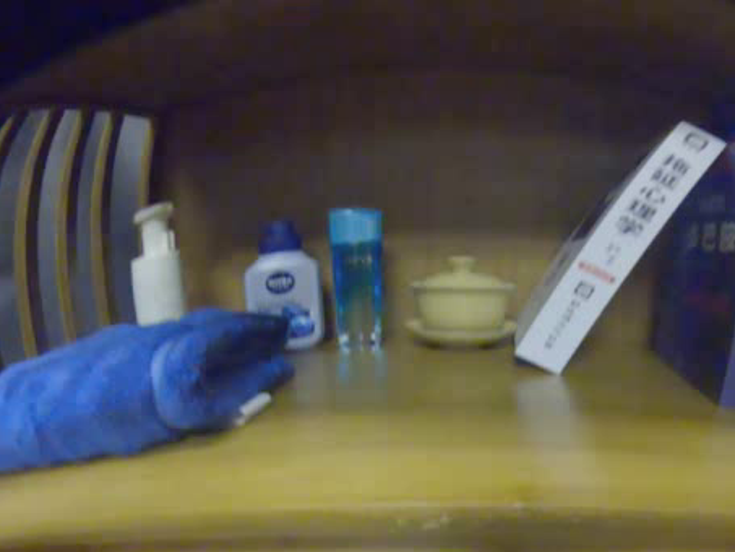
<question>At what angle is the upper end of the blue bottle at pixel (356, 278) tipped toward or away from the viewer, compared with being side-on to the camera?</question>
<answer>toward by 12 degrees</answer>
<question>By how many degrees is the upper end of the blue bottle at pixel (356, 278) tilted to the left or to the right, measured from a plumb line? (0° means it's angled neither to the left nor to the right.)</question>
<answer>left by 2 degrees</answer>
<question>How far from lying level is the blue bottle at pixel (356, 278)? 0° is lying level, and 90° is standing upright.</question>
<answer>85 degrees</answer>
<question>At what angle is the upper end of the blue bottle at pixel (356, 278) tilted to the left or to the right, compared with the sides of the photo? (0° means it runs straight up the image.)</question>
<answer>left by 4 degrees</answer>
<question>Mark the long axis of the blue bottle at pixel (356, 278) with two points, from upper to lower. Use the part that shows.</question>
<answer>(352, 206) and (362, 351)</answer>
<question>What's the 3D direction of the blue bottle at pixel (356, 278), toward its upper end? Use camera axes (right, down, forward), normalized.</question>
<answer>x=-0.07, y=-0.98, z=-0.20</answer>
